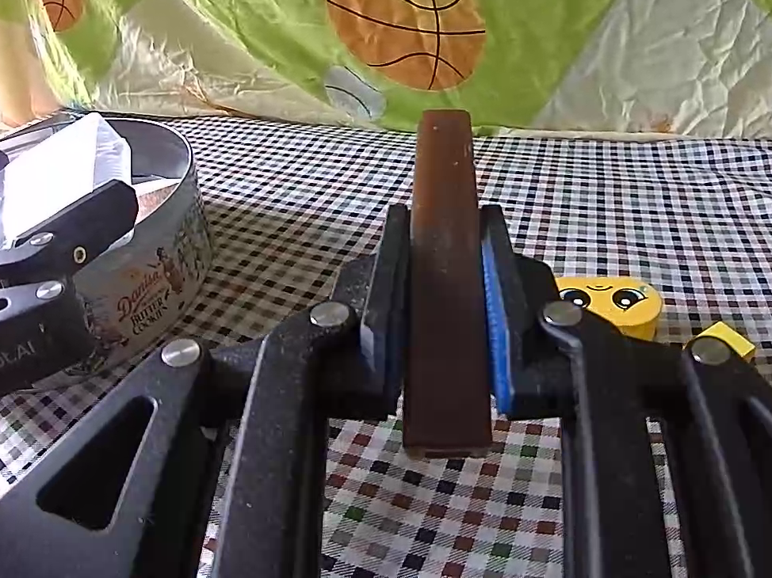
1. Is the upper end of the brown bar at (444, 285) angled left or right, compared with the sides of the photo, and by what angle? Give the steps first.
Ends: upper (444, 110); lower (444, 457)
Result: 0 deg
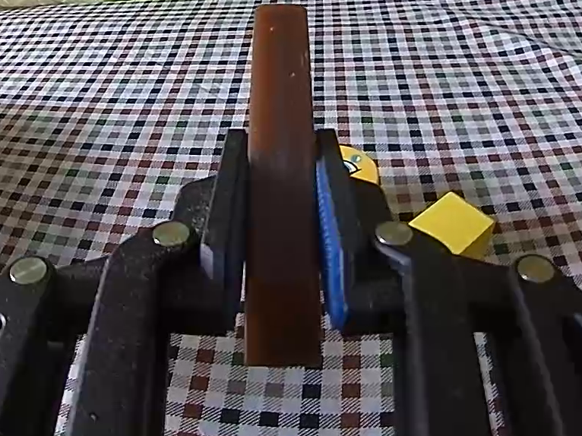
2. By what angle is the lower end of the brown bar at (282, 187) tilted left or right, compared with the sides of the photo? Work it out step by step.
Ends: lower (284, 367); upper (279, 4)
Result: 1 deg right
